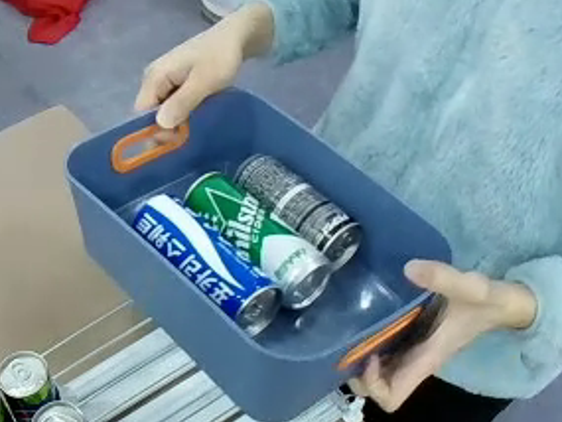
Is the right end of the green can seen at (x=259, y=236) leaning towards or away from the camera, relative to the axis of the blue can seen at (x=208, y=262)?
Towards
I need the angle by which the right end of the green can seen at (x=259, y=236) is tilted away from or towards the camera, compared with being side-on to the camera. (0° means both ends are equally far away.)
Towards by 26°
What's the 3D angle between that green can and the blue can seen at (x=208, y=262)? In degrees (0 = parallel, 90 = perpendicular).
8°
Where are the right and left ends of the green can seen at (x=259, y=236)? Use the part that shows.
(x=321, y=293) and (x=197, y=180)
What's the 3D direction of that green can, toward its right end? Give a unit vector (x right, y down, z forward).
[0.68, 0.60, -0.43]
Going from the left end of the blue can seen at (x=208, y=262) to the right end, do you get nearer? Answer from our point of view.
Yes
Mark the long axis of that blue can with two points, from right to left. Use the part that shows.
(x=273, y=318) and (x=142, y=207)
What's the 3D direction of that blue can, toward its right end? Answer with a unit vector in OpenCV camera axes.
[0.74, 0.60, -0.30]
